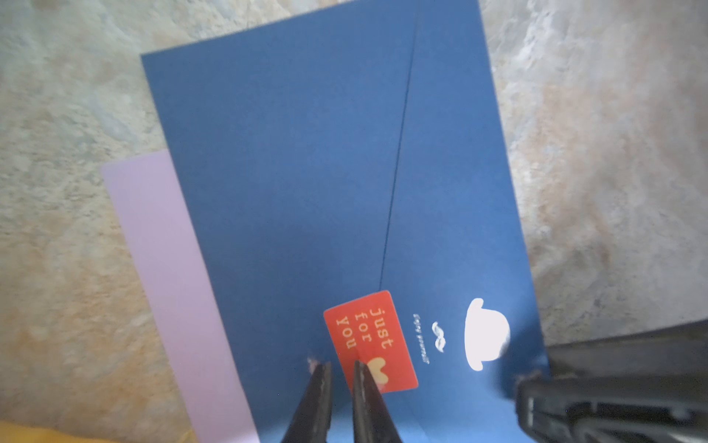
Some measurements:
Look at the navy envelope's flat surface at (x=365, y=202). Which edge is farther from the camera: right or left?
right

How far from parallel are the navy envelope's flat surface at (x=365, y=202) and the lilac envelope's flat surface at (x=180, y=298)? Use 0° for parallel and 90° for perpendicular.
1°

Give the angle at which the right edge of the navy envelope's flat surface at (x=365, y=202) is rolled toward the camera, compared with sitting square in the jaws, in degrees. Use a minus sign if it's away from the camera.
-4

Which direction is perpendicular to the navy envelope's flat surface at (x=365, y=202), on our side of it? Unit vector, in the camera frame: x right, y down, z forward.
x=0.10, y=0.06, z=-0.99

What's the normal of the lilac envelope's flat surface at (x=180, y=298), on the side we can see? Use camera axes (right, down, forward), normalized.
x=0.10, y=0.08, z=-0.99

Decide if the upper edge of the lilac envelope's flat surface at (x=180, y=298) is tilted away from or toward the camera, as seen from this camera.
toward

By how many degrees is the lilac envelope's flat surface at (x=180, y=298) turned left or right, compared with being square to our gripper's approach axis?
4° right

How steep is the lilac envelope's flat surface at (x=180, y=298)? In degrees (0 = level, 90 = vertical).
1°

